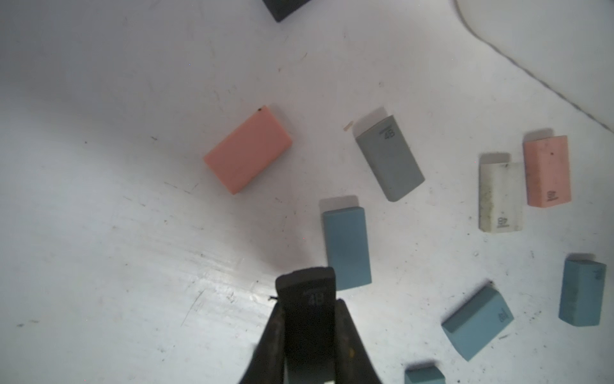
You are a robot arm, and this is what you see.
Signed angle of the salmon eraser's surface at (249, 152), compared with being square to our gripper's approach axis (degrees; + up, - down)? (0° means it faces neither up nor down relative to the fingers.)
22
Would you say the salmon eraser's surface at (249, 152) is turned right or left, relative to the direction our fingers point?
right
